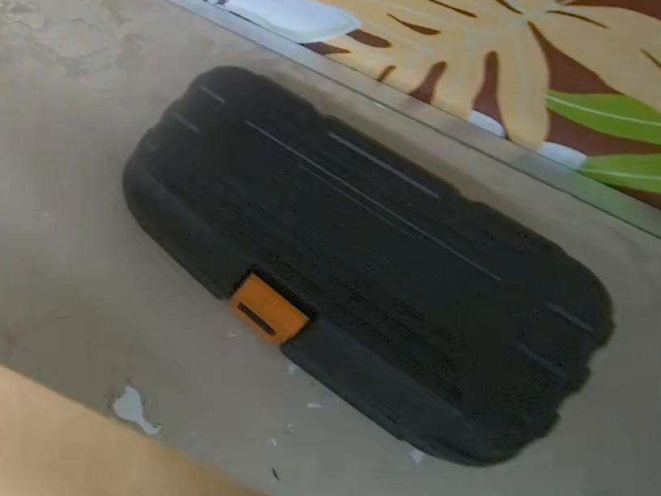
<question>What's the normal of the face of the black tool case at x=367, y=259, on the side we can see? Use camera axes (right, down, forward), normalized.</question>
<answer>[0.36, -0.38, -0.85]</answer>
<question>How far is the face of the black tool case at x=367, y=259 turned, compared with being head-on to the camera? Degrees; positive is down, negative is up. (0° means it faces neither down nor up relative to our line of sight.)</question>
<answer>-23</answer>
